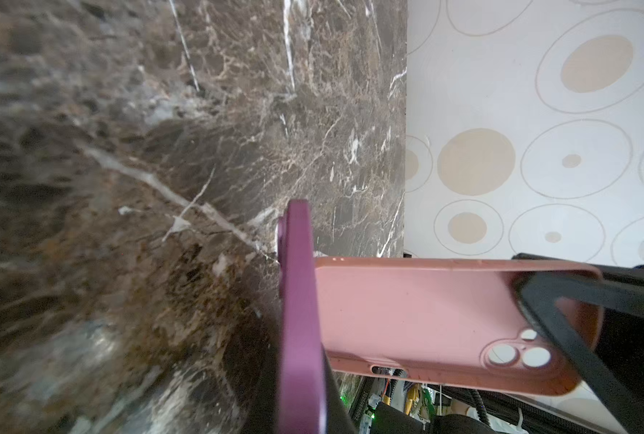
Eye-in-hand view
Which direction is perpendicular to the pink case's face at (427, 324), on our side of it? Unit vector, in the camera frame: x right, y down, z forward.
[-0.05, 0.32, -0.95]
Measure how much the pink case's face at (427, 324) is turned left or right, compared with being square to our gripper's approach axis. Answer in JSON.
{"direction": "left", "degrees": 10}
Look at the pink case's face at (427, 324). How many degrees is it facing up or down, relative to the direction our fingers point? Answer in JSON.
{"direction": "up", "degrees": 8}
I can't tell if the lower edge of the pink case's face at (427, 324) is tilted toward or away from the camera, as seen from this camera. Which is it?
Away.
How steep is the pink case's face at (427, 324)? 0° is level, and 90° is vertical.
64°.
